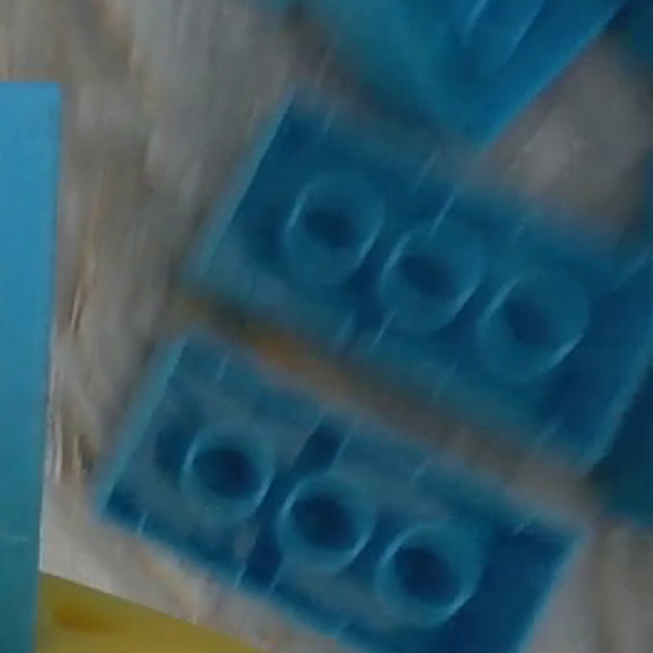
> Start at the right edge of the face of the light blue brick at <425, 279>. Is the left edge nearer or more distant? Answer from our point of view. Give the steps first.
Normal (right, down, forward): [0.28, -0.01, -0.96]
Result: nearer
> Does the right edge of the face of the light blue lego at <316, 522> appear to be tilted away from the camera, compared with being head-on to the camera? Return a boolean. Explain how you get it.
Normal (right, down, forward): [0.31, -0.01, -0.95]
Result: true
